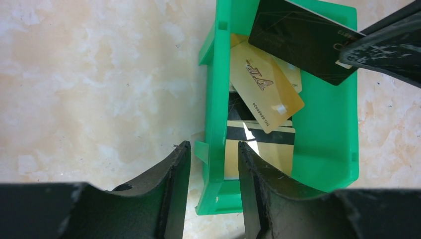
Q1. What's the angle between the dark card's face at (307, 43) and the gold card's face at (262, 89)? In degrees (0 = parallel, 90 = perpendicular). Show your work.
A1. Normal (right, down, forward): (-0.49, 0.83, -0.27)
Other normal: (0.16, -0.15, -0.98)
Result: 86 deg

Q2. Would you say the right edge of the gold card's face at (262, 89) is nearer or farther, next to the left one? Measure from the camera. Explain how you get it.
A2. Normal (right, down, forward): (0.16, -0.15, -0.98)
Result: farther

